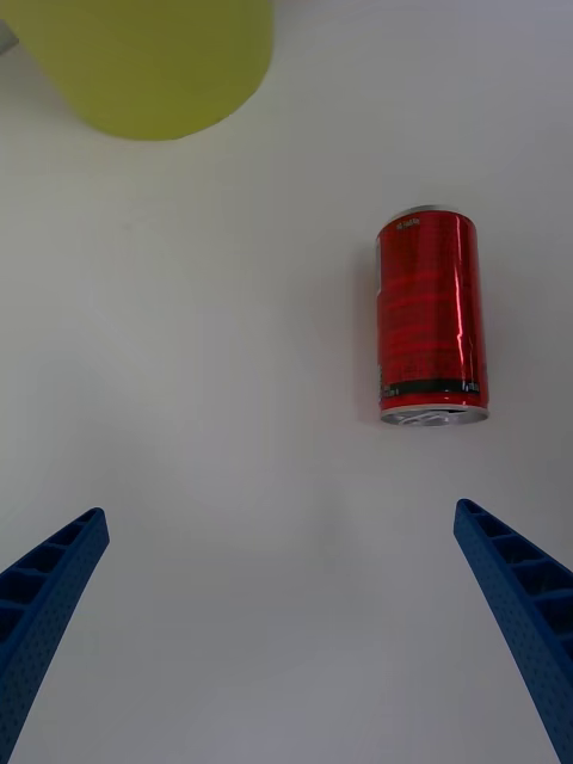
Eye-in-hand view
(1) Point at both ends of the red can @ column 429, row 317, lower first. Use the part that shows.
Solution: column 431, row 424 and column 427, row 206
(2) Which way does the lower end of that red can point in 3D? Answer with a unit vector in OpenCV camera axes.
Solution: (-0.06, 0.97, -0.24)
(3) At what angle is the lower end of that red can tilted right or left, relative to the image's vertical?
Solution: Right by 1 degree
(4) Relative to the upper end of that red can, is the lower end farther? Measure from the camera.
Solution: No
